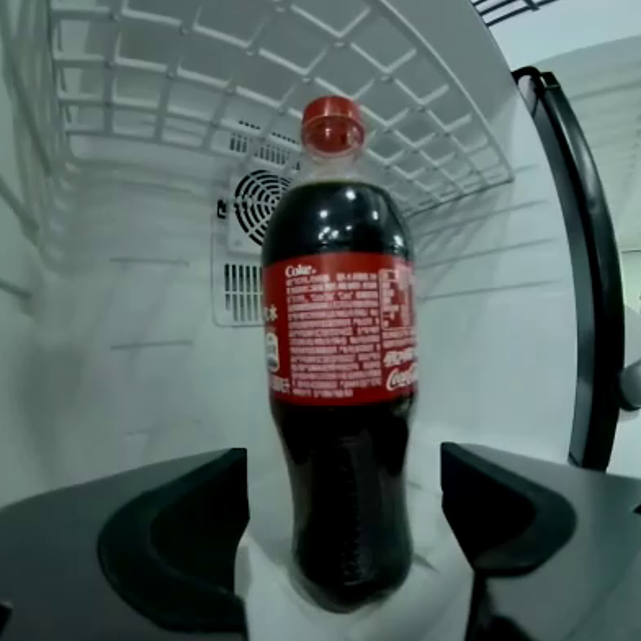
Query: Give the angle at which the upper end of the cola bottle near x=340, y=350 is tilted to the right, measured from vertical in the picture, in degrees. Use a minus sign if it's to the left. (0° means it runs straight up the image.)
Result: -3
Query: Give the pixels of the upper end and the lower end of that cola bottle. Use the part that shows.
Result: x=332, y=97 and x=355, y=610
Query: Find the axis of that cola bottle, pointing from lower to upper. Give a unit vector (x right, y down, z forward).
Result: [-0.03, -0.99, 0.15]
